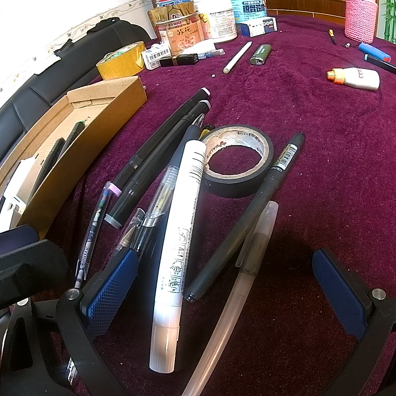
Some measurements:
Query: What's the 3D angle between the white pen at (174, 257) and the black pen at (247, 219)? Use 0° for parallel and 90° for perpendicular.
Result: 28 degrees.
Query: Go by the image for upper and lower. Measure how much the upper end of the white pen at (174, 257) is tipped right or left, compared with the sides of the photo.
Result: 9 degrees right.
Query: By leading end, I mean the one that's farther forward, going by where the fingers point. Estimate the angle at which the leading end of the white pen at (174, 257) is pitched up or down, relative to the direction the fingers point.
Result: 50 degrees up.
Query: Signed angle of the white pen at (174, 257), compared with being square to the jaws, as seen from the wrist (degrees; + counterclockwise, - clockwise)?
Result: -8
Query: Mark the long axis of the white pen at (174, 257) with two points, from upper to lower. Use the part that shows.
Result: (197, 140) and (160, 372)
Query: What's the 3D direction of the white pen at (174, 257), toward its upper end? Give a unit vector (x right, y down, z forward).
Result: [0.16, -0.92, 0.36]
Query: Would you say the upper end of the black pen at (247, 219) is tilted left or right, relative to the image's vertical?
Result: Right.
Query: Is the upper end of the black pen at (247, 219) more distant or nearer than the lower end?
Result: More distant.
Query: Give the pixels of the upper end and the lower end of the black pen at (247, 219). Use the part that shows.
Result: (302, 133) and (188, 301)
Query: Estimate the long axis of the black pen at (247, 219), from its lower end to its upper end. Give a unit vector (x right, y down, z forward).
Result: [0.61, -0.75, 0.26]
